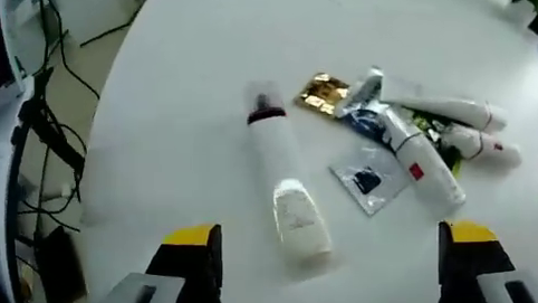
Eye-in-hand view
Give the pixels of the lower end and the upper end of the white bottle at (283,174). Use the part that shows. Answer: (314,263) and (257,82)
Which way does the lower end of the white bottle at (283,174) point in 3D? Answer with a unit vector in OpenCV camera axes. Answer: (0.23, 0.84, -0.49)
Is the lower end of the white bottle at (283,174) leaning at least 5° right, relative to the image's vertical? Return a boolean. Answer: true
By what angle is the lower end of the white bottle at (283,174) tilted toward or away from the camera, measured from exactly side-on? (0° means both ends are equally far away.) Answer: toward the camera by 28°
